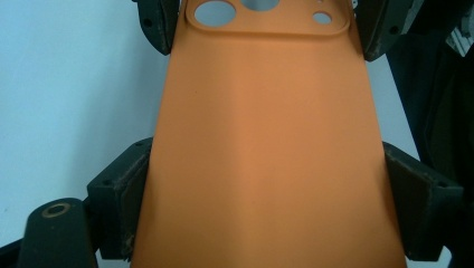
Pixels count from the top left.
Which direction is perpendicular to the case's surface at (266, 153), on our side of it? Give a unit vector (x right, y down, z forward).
[0.01, -0.40, -0.92]
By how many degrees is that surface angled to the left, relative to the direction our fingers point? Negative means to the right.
-1
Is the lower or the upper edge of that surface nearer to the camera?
Lower.
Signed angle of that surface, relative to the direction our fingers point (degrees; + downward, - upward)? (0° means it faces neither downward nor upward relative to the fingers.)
-41
